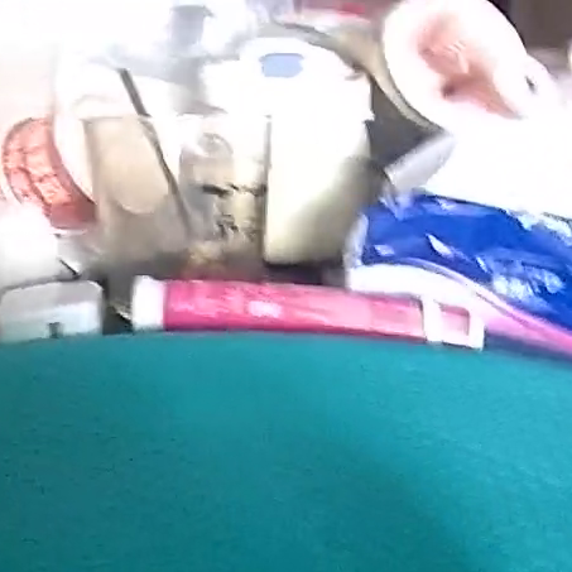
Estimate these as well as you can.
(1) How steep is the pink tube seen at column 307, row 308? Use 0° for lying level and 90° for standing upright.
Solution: 1 degree
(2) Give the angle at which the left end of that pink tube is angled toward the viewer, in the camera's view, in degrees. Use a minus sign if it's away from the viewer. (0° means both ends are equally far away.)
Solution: 0
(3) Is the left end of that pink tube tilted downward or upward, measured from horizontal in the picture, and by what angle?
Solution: Upward by 4 degrees
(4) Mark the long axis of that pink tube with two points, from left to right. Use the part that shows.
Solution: column 130, row 305 and column 484, row 330
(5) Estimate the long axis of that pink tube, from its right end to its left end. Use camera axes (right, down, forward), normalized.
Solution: [-1.00, -0.03, 0.02]
